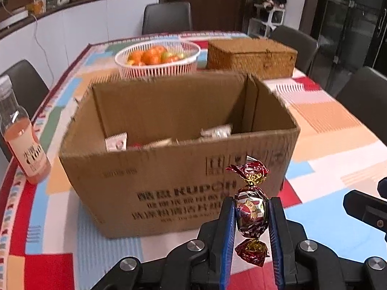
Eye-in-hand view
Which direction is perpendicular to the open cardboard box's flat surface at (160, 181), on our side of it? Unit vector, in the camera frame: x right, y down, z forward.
(0.13, 0.65, -0.75)
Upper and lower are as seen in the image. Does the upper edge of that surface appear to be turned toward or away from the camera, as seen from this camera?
toward
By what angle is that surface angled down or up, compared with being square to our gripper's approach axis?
28 degrees down
